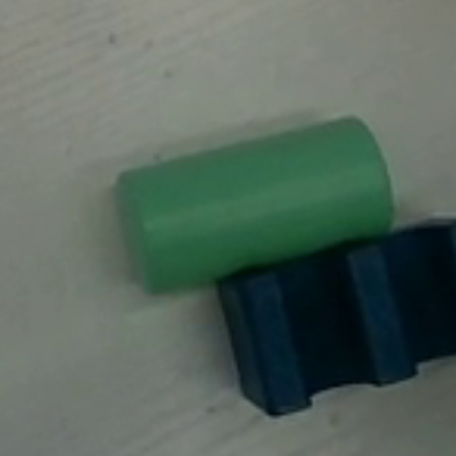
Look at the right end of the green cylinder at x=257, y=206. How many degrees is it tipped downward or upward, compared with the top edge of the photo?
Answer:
up by 13 degrees
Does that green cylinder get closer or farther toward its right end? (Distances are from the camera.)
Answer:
farther
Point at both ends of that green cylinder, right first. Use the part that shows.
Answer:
x=388, y=175 and x=127, y=236
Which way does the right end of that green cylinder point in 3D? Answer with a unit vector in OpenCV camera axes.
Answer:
x=0.96, y=-0.23, z=0.16
